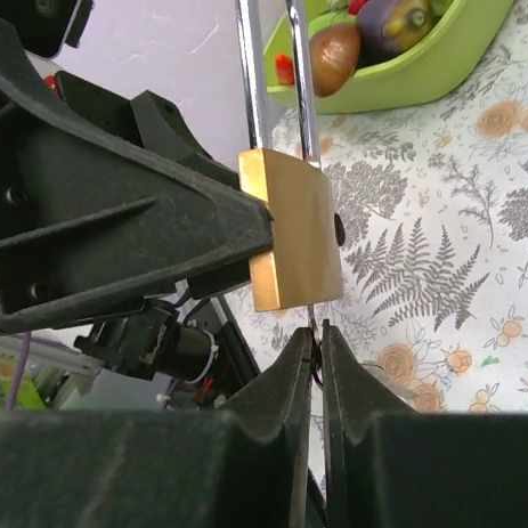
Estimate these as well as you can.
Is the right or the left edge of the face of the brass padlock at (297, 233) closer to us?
Left

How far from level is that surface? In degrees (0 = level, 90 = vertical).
77 deg

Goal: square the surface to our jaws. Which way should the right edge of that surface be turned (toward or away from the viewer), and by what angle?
Turn it toward the viewer by 59 deg

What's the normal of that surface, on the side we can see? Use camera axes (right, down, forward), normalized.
(0.78, -0.05, -0.63)

